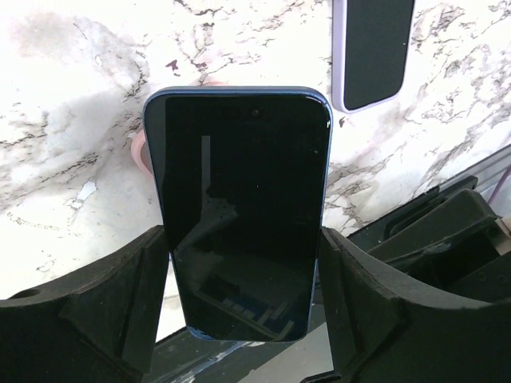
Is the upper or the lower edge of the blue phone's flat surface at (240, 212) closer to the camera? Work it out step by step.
Normal (right, down, forward): (-0.04, 0.50, -0.87)
Result: the upper edge

